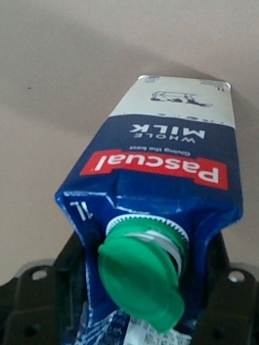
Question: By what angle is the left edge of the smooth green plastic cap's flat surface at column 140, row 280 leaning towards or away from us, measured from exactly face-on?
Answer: 27 deg away

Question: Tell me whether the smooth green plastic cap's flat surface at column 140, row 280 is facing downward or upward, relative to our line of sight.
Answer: down

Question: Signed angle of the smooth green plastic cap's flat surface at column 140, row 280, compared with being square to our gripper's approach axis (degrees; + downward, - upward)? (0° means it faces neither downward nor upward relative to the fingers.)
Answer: 4

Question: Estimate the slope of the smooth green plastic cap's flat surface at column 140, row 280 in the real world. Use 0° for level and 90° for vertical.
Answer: 16 deg

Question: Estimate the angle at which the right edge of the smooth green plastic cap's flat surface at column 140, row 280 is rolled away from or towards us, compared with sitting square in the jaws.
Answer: 18 deg towards

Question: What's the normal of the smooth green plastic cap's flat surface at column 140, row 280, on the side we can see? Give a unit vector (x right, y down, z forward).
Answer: [-0.42, 0.28, -0.86]

